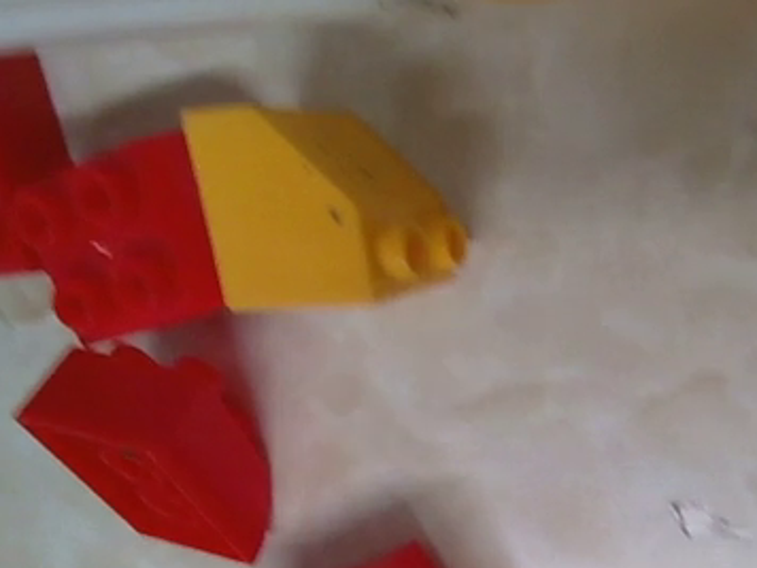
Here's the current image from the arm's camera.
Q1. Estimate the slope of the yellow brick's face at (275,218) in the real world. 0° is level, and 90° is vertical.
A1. 0 deg

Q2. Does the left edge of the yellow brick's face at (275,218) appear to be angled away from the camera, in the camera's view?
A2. Yes

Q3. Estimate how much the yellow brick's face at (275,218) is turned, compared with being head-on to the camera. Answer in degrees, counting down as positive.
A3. 6

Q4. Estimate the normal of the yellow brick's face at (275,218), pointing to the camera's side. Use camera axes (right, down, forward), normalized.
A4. x=-0.50, y=0.14, z=-0.86

